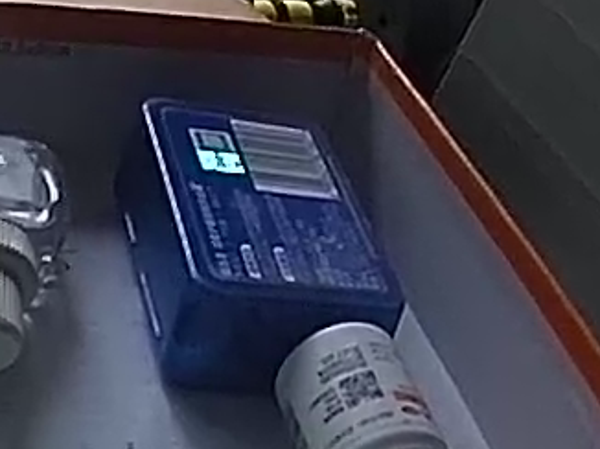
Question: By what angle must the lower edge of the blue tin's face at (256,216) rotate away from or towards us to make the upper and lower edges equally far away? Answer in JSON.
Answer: {"turn": "away", "degrees": 55}

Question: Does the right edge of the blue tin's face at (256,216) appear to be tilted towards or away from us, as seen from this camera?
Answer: away

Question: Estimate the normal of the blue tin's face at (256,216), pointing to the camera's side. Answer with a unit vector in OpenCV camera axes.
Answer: x=0.27, y=-0.79, z=-0.55

